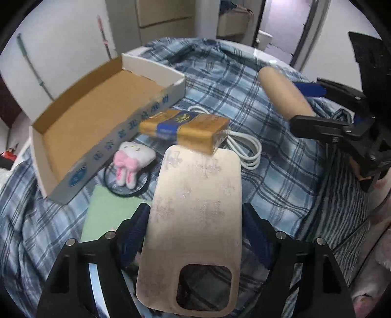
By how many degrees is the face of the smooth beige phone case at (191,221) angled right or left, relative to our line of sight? left by 2 degrees
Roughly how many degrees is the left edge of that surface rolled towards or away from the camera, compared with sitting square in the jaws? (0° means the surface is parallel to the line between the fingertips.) away from the camera by 1 degree
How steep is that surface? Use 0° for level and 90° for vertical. 8 degrees
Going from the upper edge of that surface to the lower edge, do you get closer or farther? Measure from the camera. closer
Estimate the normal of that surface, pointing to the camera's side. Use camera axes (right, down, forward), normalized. (0.00, -0.59, -0.81)
